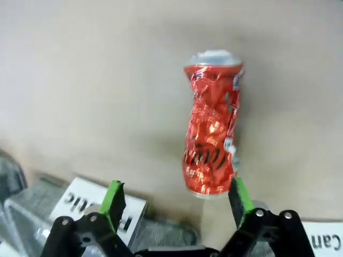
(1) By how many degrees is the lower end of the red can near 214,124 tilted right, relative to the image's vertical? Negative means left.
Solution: -1
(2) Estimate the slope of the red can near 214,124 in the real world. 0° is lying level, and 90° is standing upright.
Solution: 0 degrees.
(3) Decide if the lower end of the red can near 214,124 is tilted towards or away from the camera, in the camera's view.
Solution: Away from the camera.
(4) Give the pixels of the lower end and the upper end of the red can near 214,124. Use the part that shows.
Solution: 210,197 and 213,50
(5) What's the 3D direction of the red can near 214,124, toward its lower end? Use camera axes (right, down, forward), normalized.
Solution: (0.04, 0.95, 0.30)
